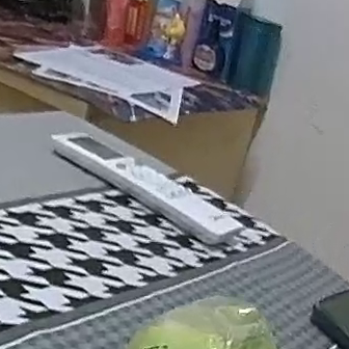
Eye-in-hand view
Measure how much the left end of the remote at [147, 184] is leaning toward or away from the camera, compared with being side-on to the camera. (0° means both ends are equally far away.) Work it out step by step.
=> Ends: left [54, 133]; right [236, 240]
Axis, right to left (right, down, forward): (-0.79, -0.41, 0.46)
Result: Away by 30°
